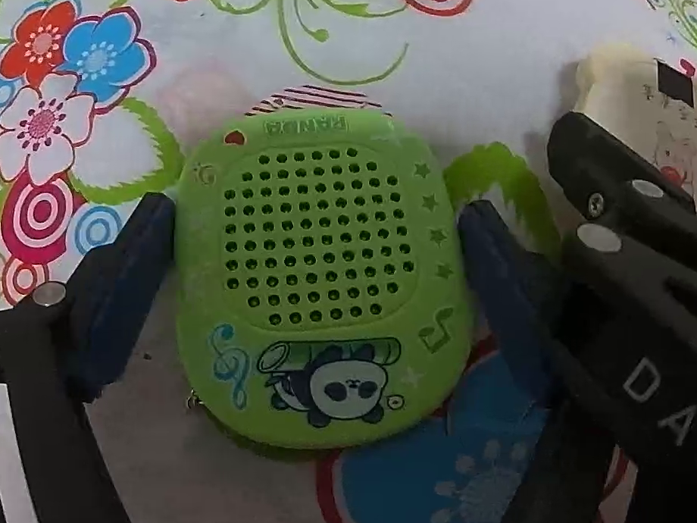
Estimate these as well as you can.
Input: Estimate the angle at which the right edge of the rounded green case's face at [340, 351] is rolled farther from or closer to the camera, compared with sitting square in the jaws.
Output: closer by 1°
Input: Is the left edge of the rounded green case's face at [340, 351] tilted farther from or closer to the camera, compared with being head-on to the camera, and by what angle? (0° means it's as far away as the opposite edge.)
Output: closer by 3°
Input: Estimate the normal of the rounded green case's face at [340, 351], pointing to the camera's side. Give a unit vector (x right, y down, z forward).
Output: (0.06, -0.25, -0.97)
